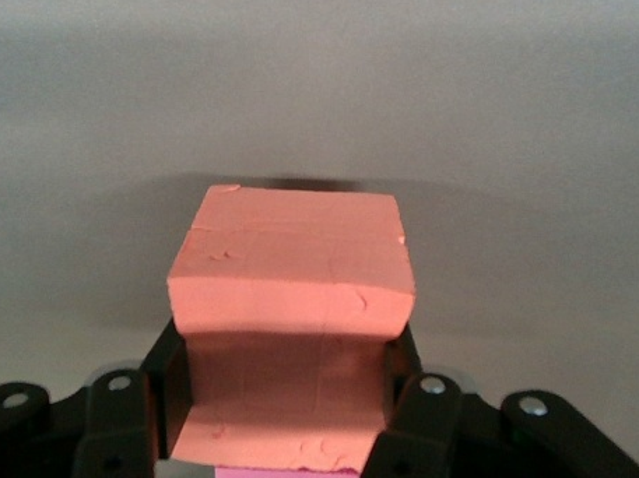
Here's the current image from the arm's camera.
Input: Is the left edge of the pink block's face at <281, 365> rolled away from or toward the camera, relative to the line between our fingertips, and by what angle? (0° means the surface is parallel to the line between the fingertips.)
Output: 0°
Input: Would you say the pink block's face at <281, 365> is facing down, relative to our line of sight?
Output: Yes
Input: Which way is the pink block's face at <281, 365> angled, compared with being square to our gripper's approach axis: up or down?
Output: Down
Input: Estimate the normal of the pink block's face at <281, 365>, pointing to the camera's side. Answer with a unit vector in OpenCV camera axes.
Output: (-0.01, 0.50, -0.87)
